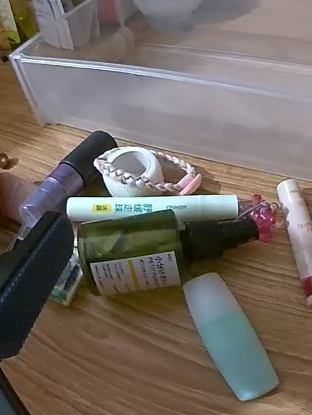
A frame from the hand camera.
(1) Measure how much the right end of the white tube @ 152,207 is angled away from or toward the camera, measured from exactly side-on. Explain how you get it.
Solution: Ends: right 238,204; left 66,205
Axis, left to right (right, down, forward): x=1.00, y=-0.02, z=-0.10
Result: 7 degrees toward
